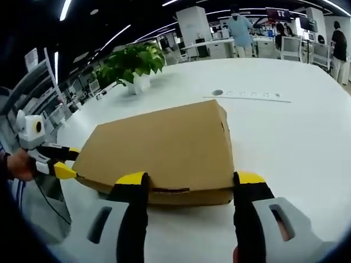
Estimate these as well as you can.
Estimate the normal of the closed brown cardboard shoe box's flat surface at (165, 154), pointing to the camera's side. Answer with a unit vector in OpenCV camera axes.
(-0.33, -0.67, -0.66)
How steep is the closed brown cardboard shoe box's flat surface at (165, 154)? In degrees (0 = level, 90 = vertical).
3 deg
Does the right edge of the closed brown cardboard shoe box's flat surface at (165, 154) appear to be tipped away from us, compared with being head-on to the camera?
Nope
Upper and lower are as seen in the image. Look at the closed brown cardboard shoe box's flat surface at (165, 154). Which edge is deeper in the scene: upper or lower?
Upper
